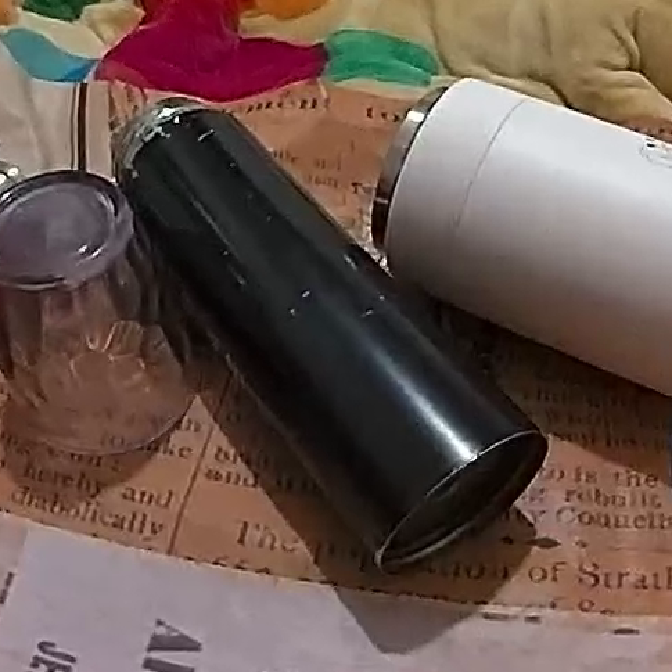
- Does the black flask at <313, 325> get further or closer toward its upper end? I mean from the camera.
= Further.
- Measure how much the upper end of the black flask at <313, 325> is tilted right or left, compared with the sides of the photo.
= 38 degrees left.
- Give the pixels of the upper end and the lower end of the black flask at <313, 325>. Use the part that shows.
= <149, 113> and <480, 532>
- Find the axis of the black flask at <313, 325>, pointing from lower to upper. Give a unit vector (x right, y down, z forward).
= (-0.53, -0.67, 0.52)
